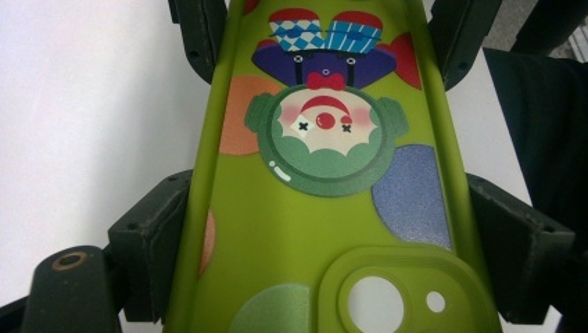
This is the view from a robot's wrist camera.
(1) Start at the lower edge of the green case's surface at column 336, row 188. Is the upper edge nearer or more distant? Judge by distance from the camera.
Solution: more distant
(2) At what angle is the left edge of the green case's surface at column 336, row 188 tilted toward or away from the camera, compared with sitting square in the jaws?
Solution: away from the camera by 1°
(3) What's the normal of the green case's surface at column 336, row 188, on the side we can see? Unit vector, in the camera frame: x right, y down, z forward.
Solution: [-0.02, -0.43, -0.90]
